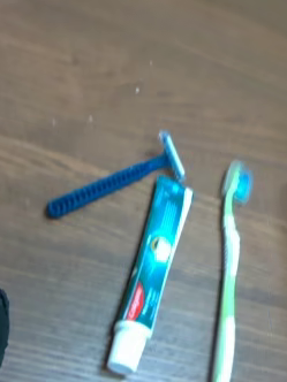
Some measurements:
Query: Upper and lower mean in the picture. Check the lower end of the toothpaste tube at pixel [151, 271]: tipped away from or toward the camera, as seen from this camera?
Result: toward the camera
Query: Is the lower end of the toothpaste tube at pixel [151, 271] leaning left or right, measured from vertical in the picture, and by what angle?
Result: left by 17°
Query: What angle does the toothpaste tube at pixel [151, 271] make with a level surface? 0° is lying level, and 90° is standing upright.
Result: 4°
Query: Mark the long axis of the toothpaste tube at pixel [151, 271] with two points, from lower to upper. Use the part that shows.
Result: [120, 373] and [177, 180]
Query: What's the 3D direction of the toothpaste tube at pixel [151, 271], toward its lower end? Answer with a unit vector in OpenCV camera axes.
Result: [-0.26, 0.69, -0.67]
